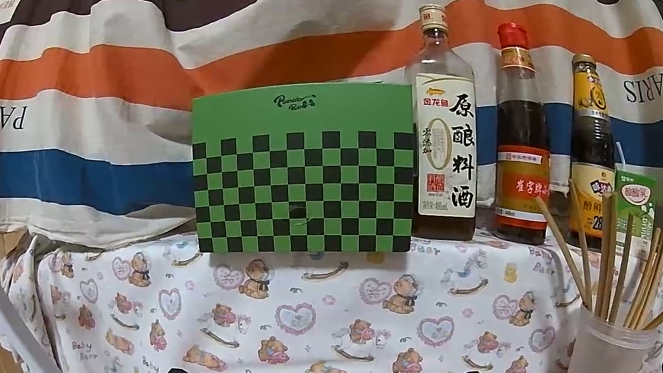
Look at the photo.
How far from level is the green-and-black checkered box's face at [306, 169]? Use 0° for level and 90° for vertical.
86 degrees.
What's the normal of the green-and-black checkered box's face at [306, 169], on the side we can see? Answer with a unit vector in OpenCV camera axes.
(-0.04, 0.05, -1.00)
